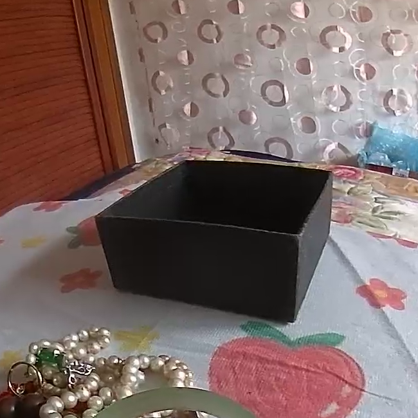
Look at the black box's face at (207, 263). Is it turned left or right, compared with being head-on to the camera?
Left
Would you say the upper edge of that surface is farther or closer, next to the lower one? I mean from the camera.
Closer
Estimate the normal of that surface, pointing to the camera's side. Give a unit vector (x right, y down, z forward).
[-0.39, 0.38, -0.84]
